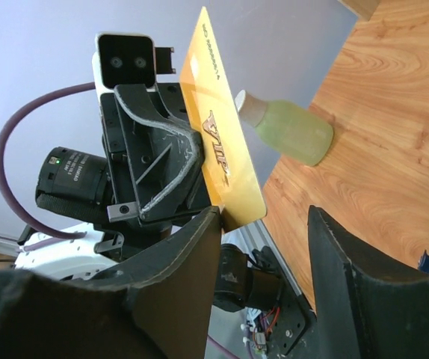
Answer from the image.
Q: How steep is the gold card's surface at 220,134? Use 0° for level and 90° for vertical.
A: 31 degrees
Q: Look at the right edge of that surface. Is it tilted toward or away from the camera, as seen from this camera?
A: toward
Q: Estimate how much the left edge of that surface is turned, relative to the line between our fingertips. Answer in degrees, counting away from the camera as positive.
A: 57
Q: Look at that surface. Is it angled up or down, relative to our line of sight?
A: down
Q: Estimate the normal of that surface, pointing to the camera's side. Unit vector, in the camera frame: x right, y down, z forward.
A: (-0.91, 0.19, -0.37)
